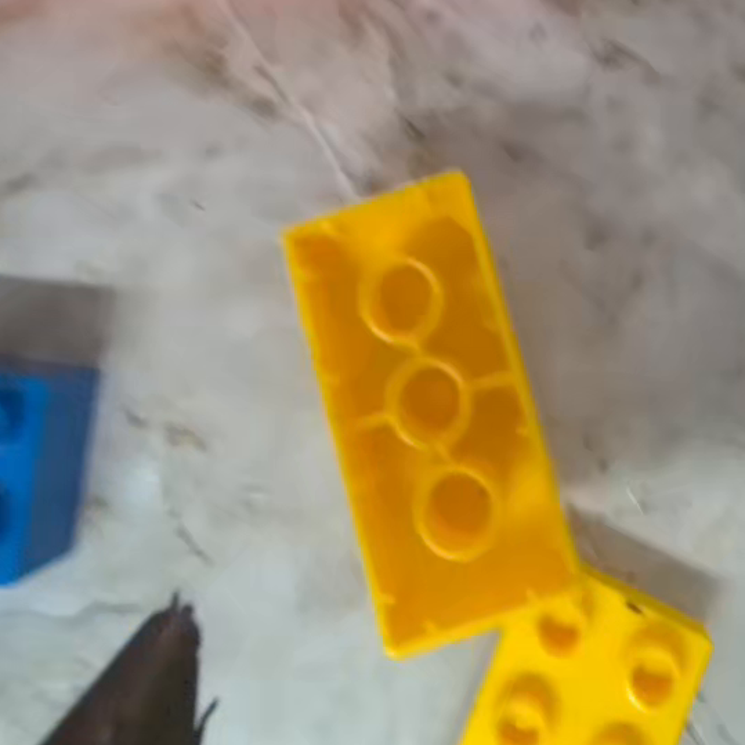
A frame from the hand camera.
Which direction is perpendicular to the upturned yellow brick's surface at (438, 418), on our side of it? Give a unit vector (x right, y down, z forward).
(-0.23, 0.11, -0.97)

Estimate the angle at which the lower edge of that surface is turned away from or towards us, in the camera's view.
Away by 9 deg.

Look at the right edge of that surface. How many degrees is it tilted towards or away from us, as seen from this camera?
Towards by 9 deg.

